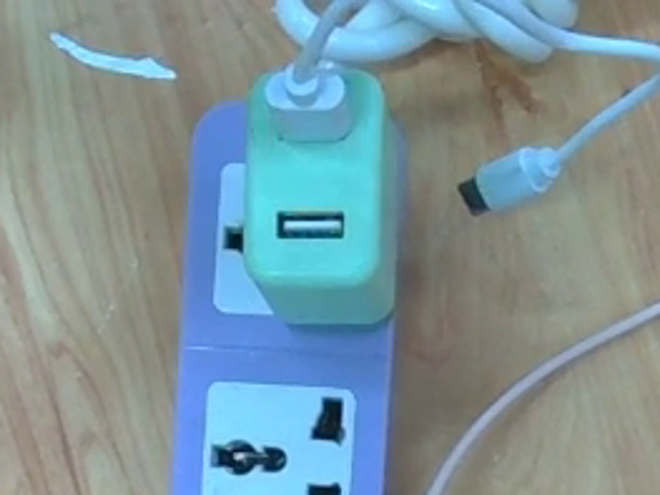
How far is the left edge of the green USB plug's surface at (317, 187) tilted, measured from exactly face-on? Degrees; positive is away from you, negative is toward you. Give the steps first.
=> Normal (right, down, forward): x=-0.11, y=-0.24, z=-0.96
Result: 7
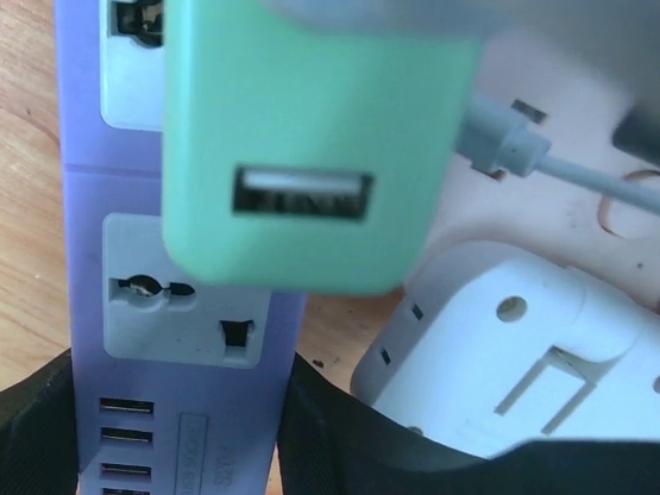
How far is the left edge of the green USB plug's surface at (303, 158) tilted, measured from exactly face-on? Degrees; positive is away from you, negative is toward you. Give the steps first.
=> Normal (right, down, forward): x=0.14, y=0.37, z=-0.92
Result: -6
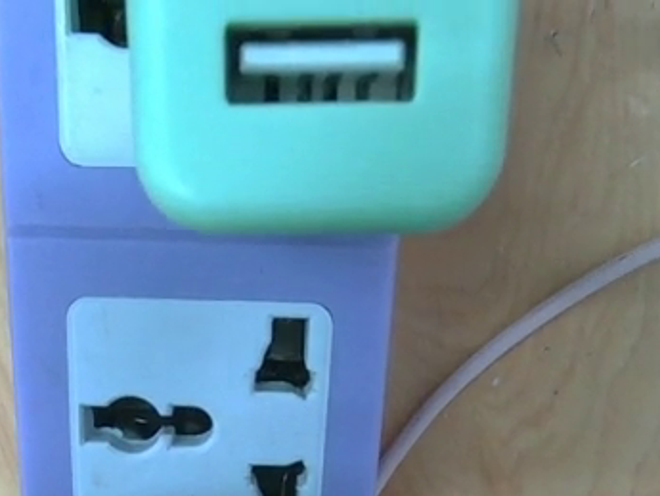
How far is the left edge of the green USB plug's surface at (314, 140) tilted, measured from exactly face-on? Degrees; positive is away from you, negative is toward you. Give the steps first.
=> Normal (right, down, forward): x=0.03, y=0.09, z=-1.00
Result: 0
